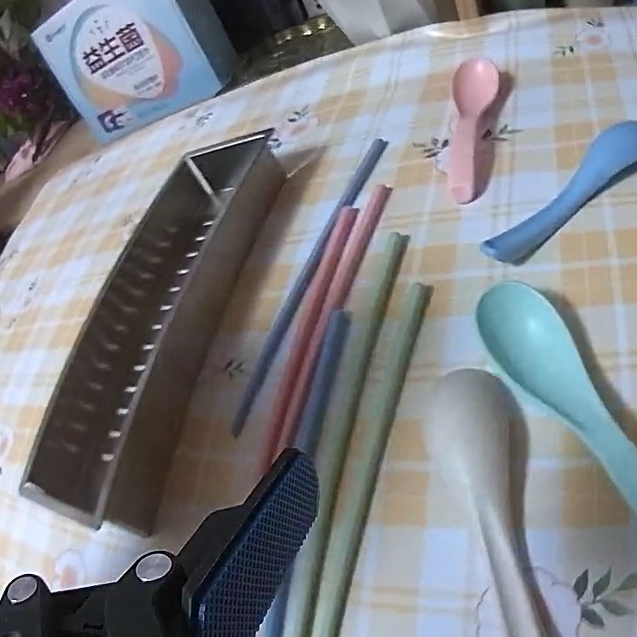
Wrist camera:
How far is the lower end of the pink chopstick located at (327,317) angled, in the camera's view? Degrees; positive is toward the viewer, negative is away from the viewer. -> 28
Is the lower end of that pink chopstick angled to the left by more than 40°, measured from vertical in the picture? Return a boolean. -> false
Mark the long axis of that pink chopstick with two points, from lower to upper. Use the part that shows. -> (278,454) and (384,184)
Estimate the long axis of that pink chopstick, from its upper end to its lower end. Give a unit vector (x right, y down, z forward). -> [-0.34, 0.83, -0.44]
